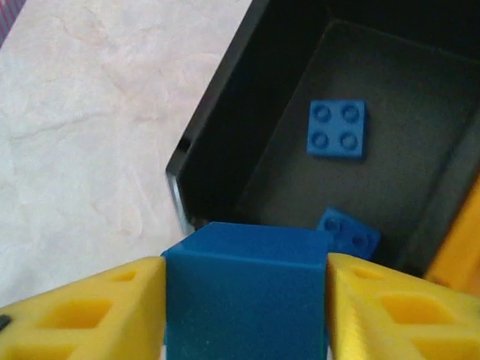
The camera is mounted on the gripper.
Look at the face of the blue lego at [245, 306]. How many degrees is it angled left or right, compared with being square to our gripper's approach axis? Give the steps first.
Normal (right, down, forward): x=-0.19, y=0.13, z=-0.97
Fingers: x=0.00, y=-0.55, z=0.84
Result: 11 degrees left
